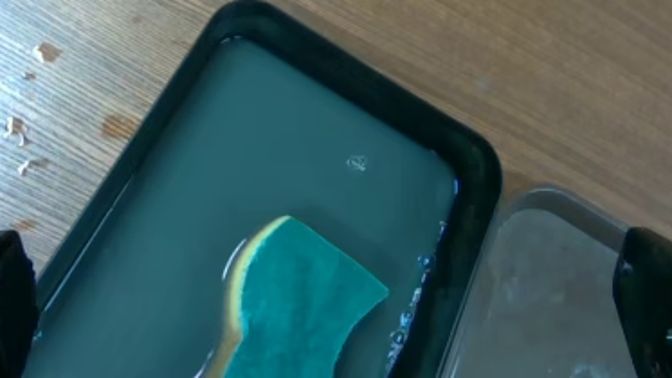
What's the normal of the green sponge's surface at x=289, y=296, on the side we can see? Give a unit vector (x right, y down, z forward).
(0.36, -0.09, -0.93)
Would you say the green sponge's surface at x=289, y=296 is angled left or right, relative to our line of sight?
right
